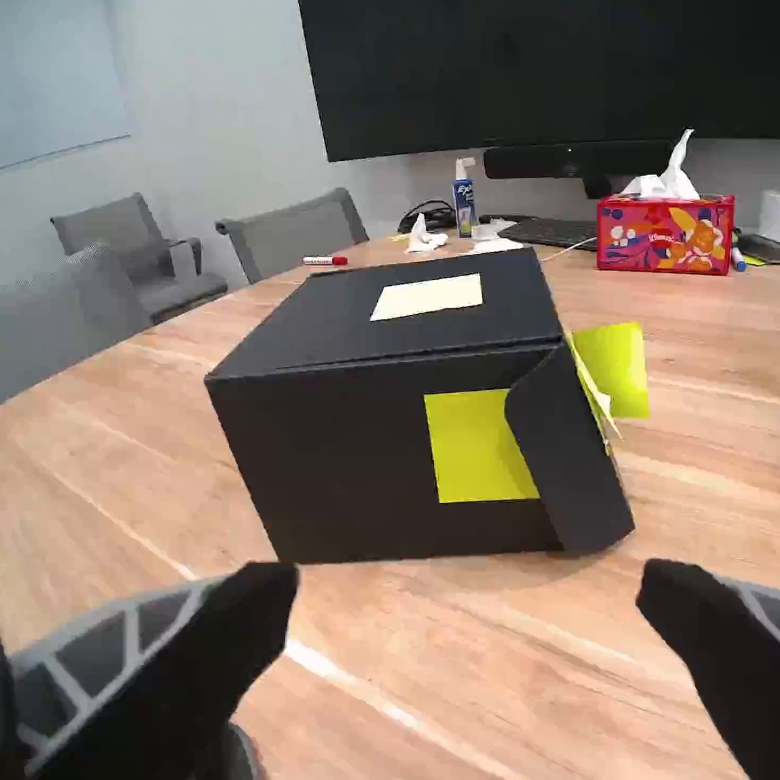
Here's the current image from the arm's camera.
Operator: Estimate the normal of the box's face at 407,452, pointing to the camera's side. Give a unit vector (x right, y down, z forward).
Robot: (-0.16, 0.46, -0.87)
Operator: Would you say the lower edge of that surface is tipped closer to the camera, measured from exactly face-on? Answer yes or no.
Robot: No
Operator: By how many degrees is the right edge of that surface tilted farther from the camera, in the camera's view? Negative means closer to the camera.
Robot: -9
